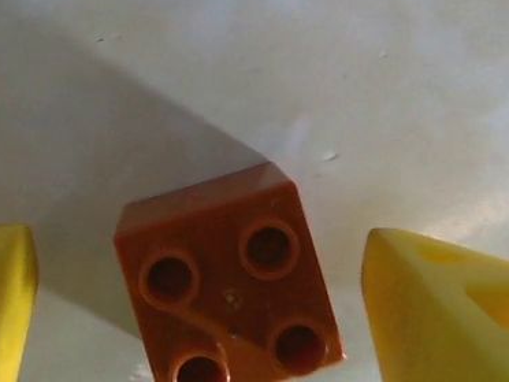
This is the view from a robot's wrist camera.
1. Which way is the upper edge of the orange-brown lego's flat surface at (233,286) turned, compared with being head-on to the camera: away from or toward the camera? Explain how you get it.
Normal (right, down, forward): [0.10, 0.21, -0.97]
Result: toward the camera
